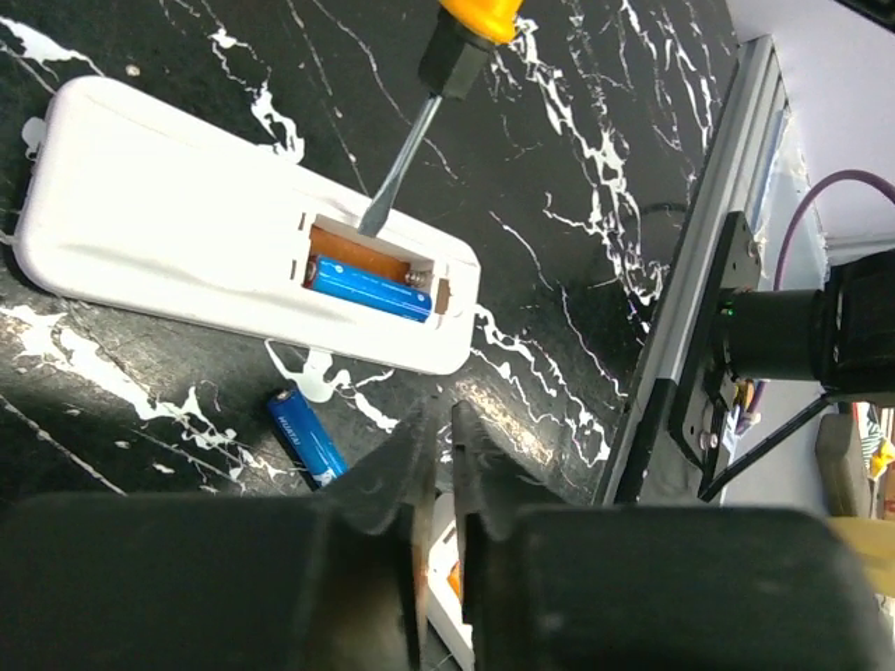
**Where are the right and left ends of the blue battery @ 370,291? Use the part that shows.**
432,310 and 306,270

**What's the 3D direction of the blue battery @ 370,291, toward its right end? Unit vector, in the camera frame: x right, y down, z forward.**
[0.70, 0.20, 0.68]

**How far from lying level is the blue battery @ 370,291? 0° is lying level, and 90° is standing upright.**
0 degrees

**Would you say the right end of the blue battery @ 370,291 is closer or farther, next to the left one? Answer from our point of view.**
Farther

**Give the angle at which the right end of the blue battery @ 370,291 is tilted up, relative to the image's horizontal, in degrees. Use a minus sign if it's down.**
-18

